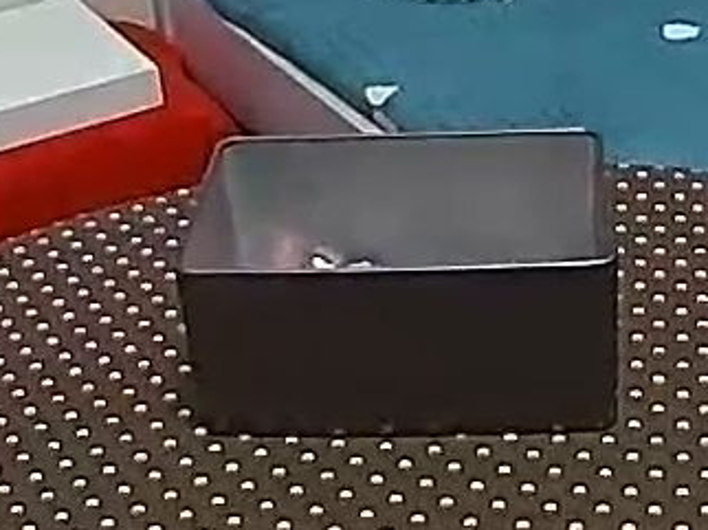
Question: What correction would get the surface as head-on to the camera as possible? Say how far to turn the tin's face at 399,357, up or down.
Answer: Turn it 36° up.

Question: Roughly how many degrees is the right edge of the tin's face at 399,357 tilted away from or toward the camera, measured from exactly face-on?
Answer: 4° toward.

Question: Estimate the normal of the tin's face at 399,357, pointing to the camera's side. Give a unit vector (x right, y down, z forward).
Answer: (-0.08, 0.54, -0.84)

